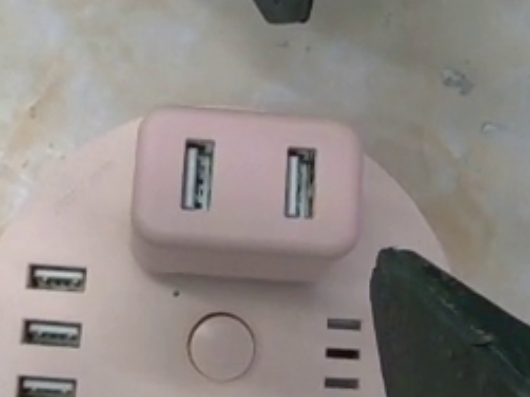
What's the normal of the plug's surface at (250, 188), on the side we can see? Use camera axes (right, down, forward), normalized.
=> x=0.12, y=-0.17, z=-0.98
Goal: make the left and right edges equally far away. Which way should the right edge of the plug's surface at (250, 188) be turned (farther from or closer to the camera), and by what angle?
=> Turn it 6 degrees closer to the camera
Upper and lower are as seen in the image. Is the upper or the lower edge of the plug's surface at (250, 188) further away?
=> The upper edge
